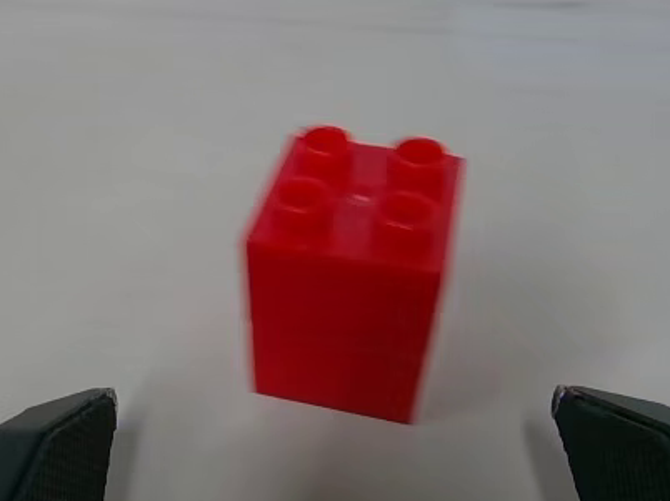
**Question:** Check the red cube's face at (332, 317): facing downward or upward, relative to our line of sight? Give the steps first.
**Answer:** Normal (right, down, forward): x=-0.17, y=0.62, z=-0.77
Result: down

